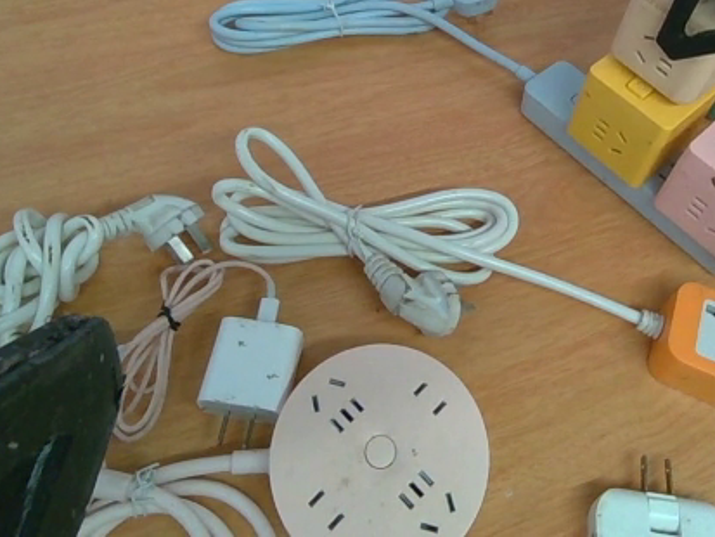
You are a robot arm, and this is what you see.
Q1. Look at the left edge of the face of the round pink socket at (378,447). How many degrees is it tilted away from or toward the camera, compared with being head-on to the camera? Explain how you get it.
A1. Normal (right, down, forward): [-0.01, -0.44, -0.90]
Result: 1 degree toward

